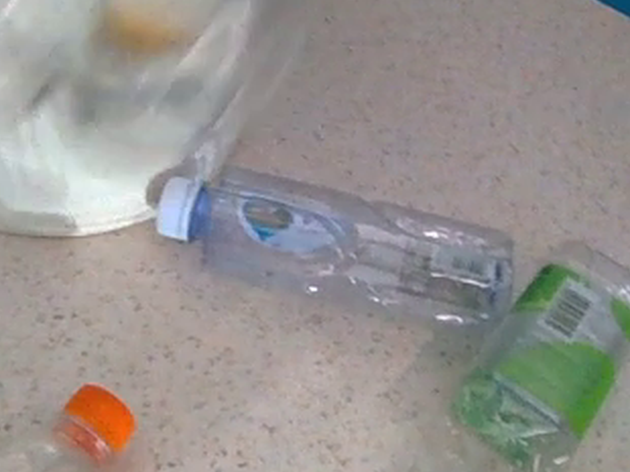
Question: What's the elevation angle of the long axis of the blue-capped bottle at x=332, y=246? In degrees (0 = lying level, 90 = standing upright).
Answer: 3 deg

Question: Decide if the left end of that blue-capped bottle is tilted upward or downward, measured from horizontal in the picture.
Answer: up

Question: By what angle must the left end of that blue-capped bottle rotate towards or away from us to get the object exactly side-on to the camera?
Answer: turn it 6 deg towards us

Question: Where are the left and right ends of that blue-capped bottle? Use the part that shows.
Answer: x=159, y=202 and x=510, y=291

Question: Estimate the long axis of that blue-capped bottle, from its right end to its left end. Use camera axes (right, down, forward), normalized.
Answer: x=-0.96, y=-0.24, z=0.12

